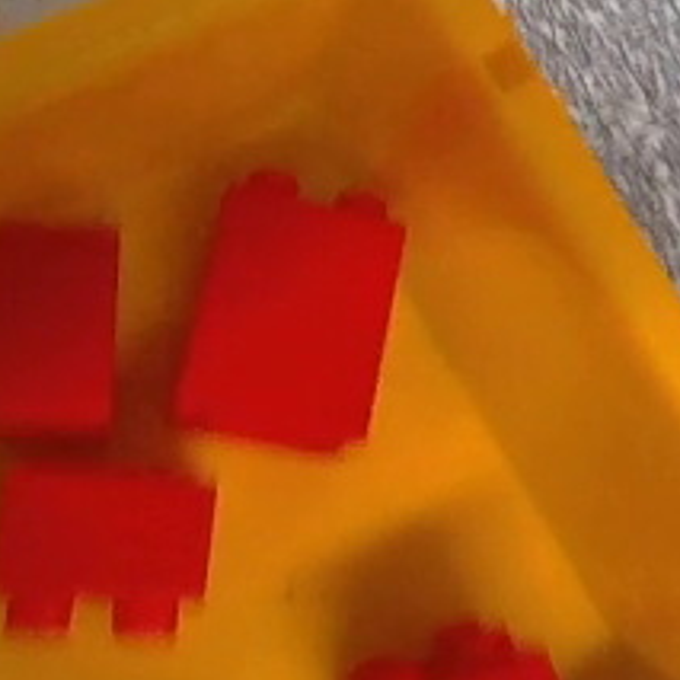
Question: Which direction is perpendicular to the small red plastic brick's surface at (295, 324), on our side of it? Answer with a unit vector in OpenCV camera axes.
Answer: (0.21, -0.17, -0.96)

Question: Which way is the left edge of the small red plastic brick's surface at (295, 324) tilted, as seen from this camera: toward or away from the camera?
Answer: Toward

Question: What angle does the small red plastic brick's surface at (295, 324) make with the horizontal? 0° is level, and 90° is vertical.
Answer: 2°

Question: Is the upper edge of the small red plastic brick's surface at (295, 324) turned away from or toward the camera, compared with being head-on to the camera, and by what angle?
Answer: 10° away

